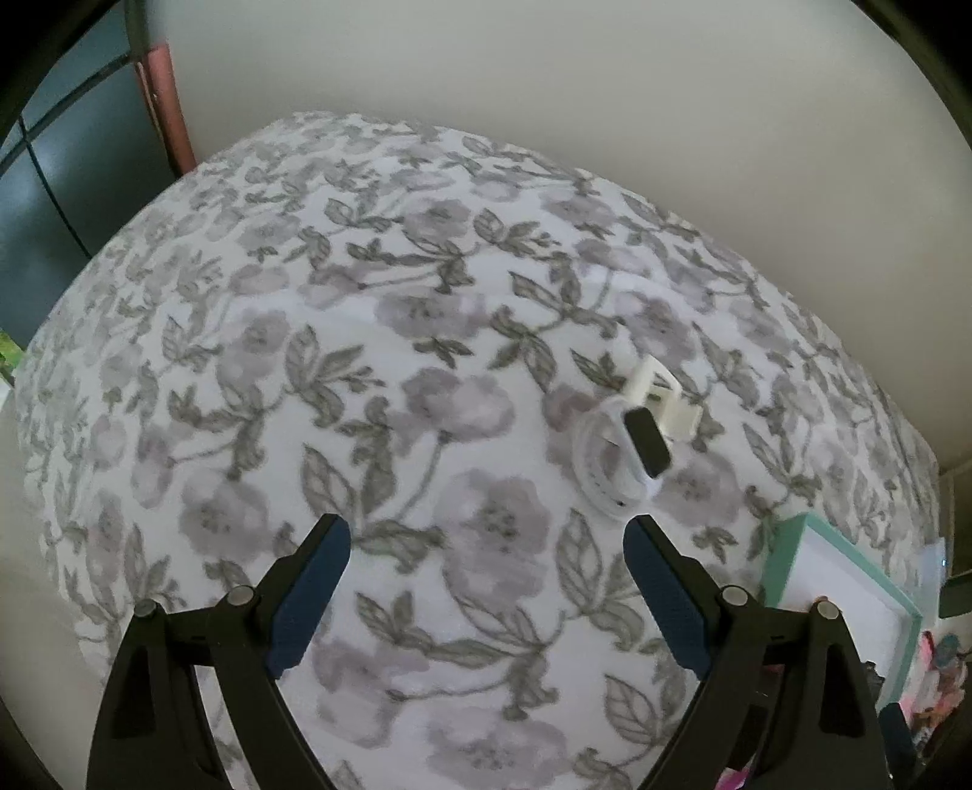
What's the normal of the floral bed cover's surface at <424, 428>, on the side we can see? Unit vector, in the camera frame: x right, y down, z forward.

x=0.06, y=-0.47, z=-0.88

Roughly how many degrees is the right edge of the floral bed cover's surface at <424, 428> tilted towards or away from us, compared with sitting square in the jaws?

away by 2°

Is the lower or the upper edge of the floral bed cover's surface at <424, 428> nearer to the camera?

lower

